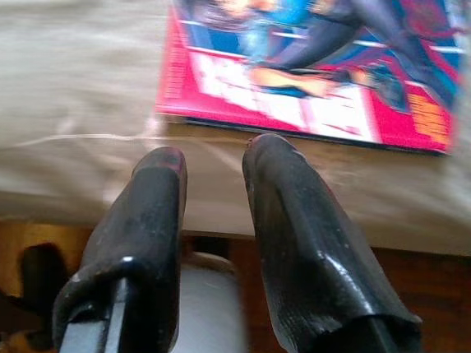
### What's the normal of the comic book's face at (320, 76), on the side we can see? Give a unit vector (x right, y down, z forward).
x=0.05, y=-0.06, z=-1.00

